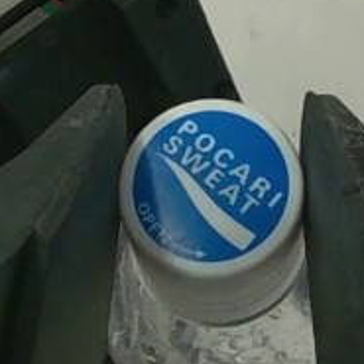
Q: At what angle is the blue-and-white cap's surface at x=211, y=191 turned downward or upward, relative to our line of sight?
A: 22 deg upward
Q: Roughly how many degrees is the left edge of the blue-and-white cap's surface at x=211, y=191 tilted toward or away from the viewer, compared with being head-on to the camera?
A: 2 deg away from the viewer
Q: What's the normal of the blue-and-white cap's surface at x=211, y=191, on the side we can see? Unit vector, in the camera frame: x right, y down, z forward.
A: (-0.06, -0.38, -0.92)
